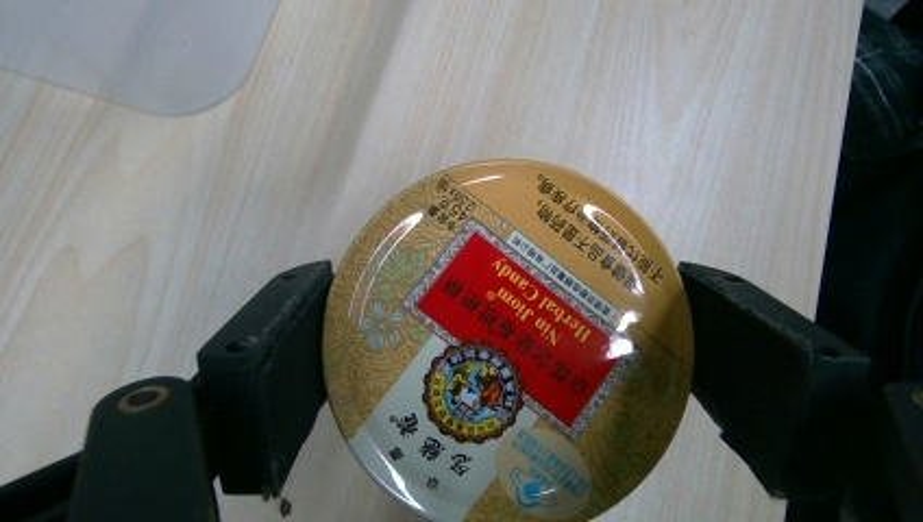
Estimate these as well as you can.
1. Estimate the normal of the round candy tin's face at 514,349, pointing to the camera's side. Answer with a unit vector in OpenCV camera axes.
[0.04, -0.07, -1.00]
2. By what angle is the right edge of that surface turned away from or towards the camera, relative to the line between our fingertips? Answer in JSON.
{"direction": "away", "degrees": 2}
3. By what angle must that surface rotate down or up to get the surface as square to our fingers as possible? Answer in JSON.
{"turn": "down", "degrees": 21}
